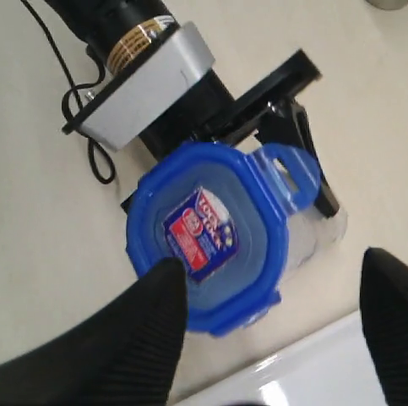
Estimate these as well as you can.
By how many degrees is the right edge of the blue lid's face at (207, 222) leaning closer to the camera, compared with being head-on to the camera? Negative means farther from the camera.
32
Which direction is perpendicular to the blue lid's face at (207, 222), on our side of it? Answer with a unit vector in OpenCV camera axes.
x=-0.53, y=-0.03, z=-0.85
